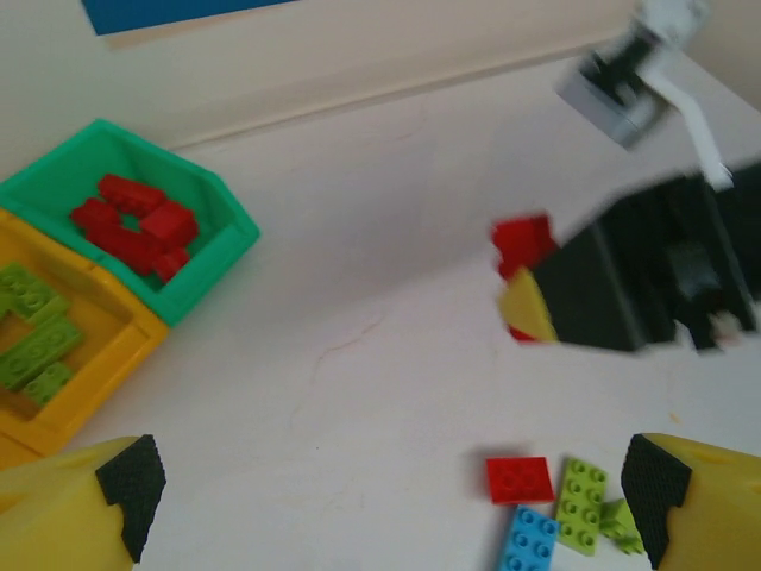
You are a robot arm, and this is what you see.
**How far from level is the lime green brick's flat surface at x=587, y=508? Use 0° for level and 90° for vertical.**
3°.

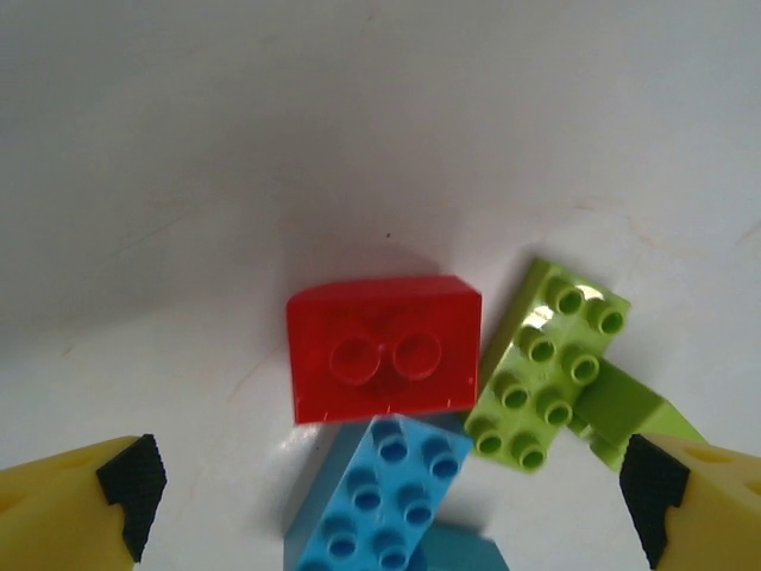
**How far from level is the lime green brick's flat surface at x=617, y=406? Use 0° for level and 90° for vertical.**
87°.

